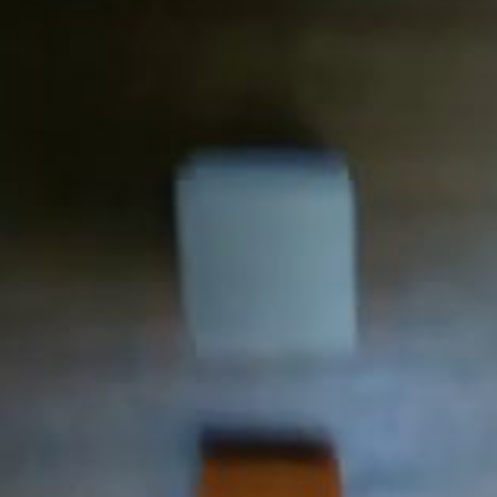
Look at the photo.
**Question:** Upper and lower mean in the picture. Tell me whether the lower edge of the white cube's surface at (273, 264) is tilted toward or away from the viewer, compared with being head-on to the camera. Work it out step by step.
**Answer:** Normal (right, down, forward): x=-0.10, y=0.30, z=-0.95
Result: away

